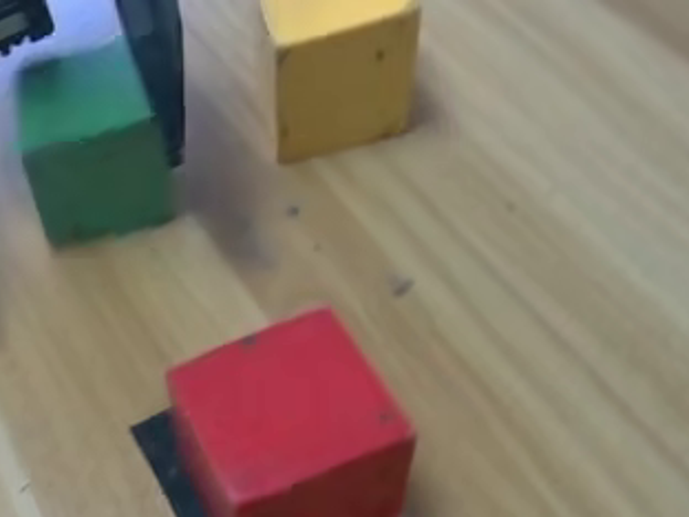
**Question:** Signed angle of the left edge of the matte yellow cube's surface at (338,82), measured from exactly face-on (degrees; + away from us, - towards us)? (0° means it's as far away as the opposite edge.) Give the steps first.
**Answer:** Normal (right, down, forward): [0.24, 0.68, -0.70]
Result: -17

